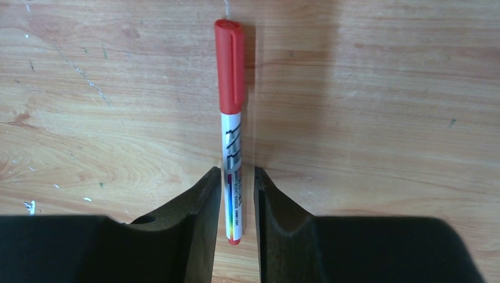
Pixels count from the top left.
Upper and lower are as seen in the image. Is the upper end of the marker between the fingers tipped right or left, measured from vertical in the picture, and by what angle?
1 degree left
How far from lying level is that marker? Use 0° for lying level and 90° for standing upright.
1 degree
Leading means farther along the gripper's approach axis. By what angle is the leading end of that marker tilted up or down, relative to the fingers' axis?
69 degrees up
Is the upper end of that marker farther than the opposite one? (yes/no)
no
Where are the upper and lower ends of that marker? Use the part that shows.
x=229, y=19 and x=233, y=245
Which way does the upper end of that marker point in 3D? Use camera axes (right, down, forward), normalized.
(0.02, -0.87, -0.49)
